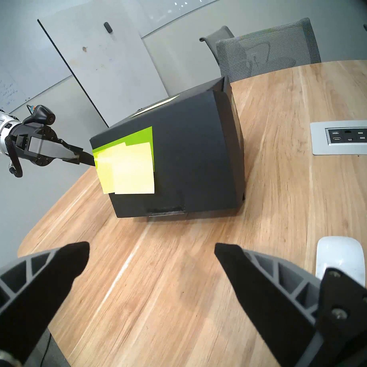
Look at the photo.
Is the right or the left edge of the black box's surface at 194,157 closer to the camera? the right edge
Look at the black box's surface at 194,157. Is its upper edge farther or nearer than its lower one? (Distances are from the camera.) nearer
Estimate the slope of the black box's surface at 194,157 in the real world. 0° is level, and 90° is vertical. 71 degrees
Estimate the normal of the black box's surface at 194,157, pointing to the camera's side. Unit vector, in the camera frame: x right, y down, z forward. [-0.27, 0.38, -0.88]
